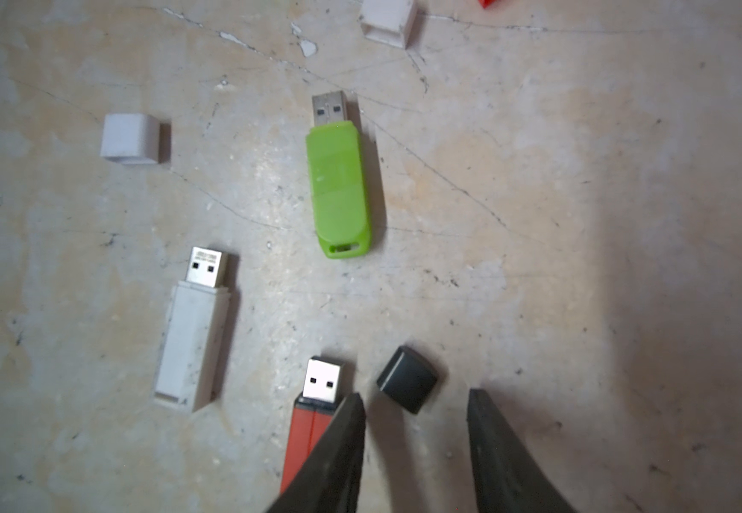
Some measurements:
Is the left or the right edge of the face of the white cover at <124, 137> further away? the left edge
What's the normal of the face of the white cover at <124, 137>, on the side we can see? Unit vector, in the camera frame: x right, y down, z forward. (-0.21, -0.04, -0.98)
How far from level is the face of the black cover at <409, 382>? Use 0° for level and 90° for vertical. 2 degrees
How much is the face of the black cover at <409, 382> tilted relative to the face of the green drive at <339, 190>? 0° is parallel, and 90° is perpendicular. 2 degrees
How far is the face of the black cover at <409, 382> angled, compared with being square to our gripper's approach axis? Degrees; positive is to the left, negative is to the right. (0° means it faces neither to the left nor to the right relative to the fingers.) 2
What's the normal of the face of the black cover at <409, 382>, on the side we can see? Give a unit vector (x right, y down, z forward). (-0.18, -0.02, -0.98)
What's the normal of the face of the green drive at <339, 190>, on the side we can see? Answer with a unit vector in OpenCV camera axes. (-0.21, -0.05, -0.98)
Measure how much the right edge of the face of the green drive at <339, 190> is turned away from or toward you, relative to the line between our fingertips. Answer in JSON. {"direction": "toward", "degrees": 3}
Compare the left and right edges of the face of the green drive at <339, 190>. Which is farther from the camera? the left edge
